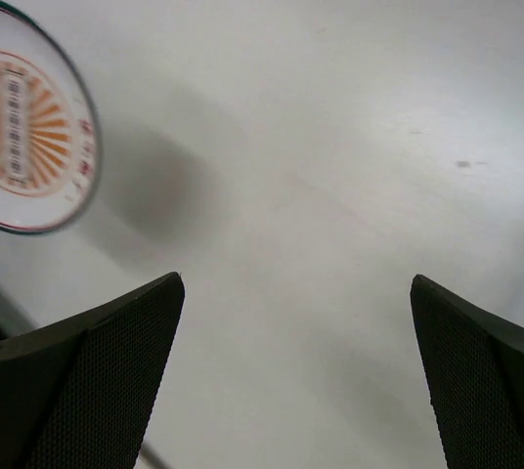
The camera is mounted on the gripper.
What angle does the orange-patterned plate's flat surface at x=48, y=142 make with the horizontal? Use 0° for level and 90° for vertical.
18 degrees.
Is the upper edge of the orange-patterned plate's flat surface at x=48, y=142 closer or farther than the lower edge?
Closer.
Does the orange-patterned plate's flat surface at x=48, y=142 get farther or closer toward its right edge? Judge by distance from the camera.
Closer.
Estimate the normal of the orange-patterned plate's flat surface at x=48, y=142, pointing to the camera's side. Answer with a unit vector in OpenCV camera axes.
(-0.44, 0.31, -0.85)
